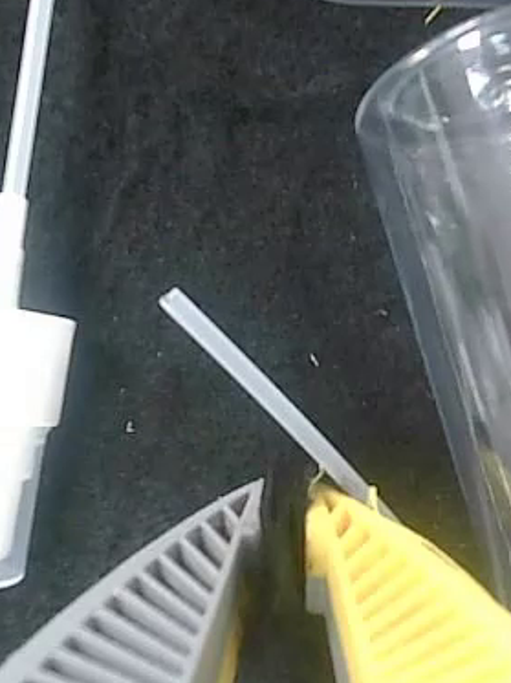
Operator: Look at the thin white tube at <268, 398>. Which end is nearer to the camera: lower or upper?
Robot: The lower end.
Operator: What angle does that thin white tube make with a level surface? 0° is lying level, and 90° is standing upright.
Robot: 2°.
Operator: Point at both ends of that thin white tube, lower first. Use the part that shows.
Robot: <368, 499> and <165, 294>
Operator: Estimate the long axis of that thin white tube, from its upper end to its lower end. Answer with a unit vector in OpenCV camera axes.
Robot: x=0.68, y=0.68, z=-0.26
